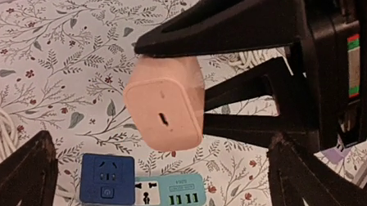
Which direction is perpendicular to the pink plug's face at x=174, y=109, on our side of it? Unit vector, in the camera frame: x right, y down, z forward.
[-0.11, 0.61, -0.78]
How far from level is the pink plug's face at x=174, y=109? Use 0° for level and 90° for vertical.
73 deg
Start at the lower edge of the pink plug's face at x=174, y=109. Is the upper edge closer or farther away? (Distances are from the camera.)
closer
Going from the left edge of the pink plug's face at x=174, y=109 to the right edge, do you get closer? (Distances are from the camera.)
yes
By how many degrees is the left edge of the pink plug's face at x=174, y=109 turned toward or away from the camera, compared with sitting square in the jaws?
away by 10 deg
